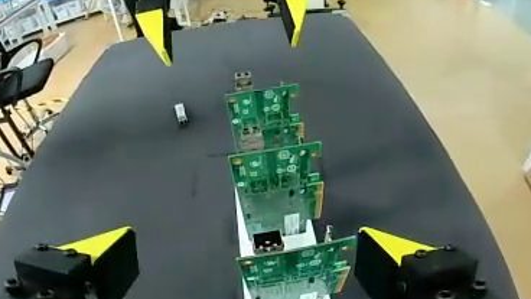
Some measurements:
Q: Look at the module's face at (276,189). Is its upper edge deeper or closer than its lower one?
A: Closer
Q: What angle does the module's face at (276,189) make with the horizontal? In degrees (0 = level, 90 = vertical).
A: 90°
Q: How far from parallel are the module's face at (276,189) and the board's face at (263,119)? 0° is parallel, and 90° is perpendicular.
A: 3°
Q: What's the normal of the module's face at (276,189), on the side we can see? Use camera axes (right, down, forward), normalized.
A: [0.15, 0.69, -0.71]
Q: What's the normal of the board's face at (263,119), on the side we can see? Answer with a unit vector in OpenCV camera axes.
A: [0.15, 0.65, -0.74]
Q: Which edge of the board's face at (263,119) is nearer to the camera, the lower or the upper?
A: Upper
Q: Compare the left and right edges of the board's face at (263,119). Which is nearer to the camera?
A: Left
